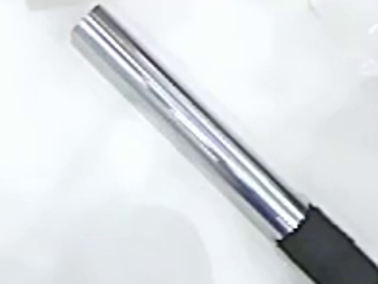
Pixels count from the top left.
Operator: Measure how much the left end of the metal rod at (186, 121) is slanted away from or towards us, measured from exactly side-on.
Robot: 4 degrees towards
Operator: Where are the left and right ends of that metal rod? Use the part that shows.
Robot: (79, 20) and (299, 228)
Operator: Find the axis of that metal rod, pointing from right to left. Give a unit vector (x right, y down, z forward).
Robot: (-0.74, -0.66, -0.08)
